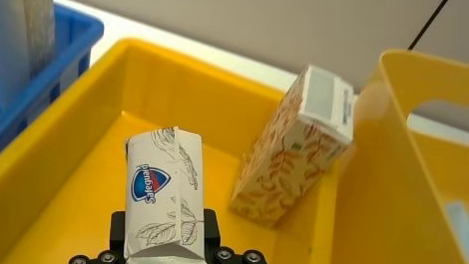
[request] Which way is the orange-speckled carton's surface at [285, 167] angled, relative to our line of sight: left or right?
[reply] Left.
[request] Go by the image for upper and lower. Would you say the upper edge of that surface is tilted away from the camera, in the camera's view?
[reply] Nope.
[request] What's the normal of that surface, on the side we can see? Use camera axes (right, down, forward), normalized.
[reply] [-0.26, 0.56, -0.78]
